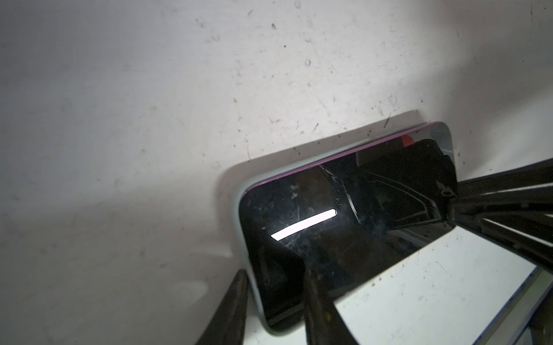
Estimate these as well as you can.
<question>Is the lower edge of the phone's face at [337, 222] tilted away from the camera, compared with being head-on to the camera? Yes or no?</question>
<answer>yes</answer>
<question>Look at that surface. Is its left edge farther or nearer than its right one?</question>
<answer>nearer</answer>
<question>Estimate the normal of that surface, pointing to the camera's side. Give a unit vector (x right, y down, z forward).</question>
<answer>(0.35, 0.09, -0.93)</answer>
